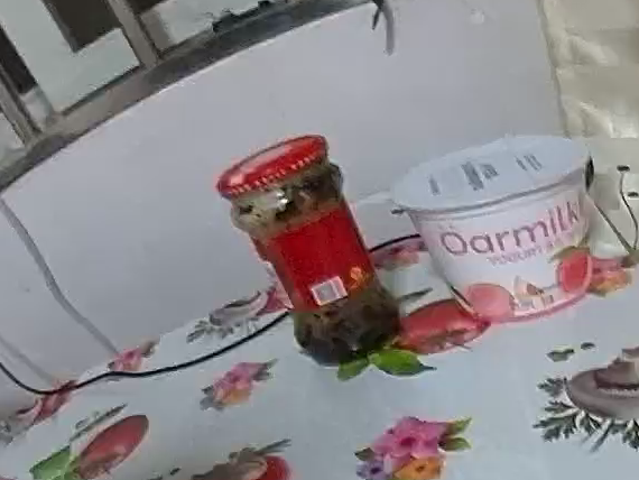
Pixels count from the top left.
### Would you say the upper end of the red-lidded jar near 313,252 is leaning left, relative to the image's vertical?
Yes

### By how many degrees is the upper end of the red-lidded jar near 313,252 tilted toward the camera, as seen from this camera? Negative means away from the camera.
20

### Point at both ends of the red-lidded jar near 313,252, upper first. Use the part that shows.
264,148 and 361,358

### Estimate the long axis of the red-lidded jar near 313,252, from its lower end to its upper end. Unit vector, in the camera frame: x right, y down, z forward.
x=-0.38, y=-0.87, z=-0.32

